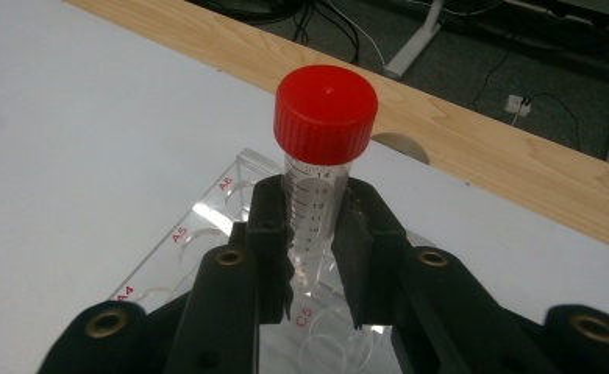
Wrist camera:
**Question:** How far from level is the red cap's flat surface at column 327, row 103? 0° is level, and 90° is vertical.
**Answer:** 2°

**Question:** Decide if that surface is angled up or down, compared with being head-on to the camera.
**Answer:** Up

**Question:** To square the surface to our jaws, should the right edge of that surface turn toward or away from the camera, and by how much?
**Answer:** Turn it 2° toward the camera

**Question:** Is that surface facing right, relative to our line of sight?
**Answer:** Yes

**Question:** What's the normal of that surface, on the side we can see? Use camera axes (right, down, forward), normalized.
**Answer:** x=0.11, y=-0.59, z=-0.80

